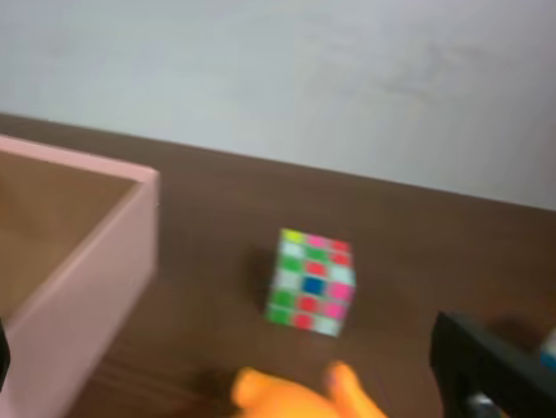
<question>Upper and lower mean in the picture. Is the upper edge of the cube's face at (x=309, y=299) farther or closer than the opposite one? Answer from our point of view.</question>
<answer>Closer.</answer>
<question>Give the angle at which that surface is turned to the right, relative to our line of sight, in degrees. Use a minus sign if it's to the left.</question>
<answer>-4</answer>
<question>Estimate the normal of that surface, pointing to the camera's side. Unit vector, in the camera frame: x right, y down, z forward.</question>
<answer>[-0.09, 0.52, -0.85]</answer>
